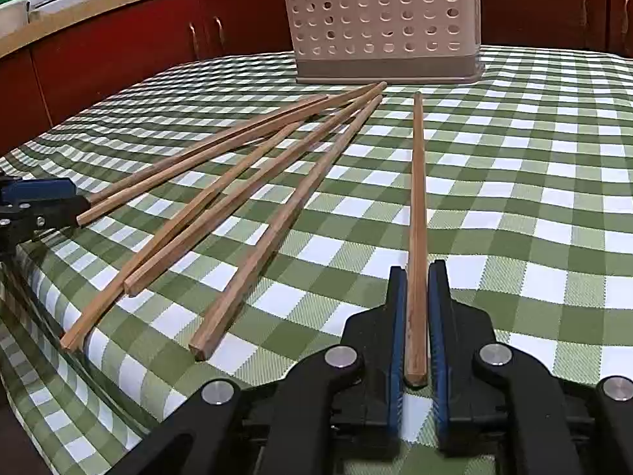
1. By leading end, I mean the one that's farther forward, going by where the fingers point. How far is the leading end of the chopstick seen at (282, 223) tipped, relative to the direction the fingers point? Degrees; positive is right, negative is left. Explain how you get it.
Ends: upper (379, 93); lower (193, 356)
Axis, lower to upper (right, down, forward): (0.35, -0.61, 0.71)
Fingers: (0.23, -0.39, 0.89)
Result: 10
